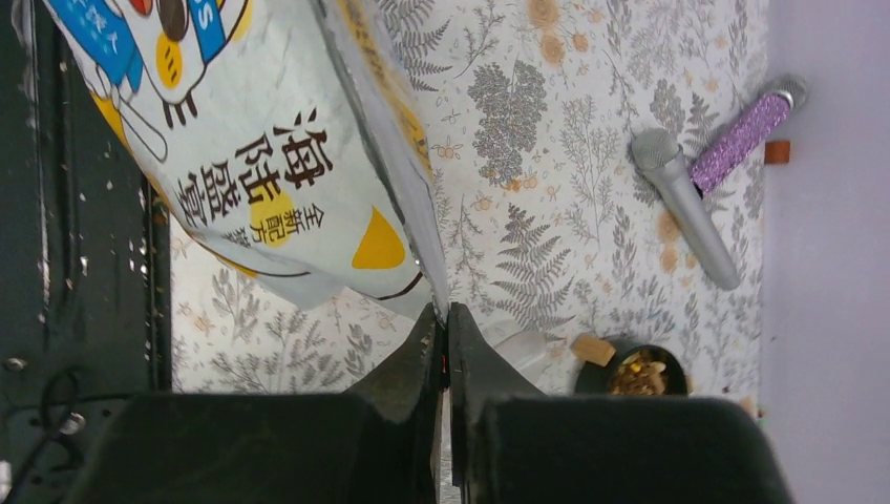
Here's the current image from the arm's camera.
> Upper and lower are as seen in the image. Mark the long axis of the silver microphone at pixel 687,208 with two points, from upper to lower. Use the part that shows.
644,131 and 731,289
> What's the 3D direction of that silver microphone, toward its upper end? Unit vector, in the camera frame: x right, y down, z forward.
(-0.62, -0.69, -0.38)
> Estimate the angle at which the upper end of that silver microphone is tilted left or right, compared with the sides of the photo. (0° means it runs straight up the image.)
29° left.
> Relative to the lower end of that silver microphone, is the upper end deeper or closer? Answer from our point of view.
Closer.
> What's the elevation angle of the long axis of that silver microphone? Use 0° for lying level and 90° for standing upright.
5°.
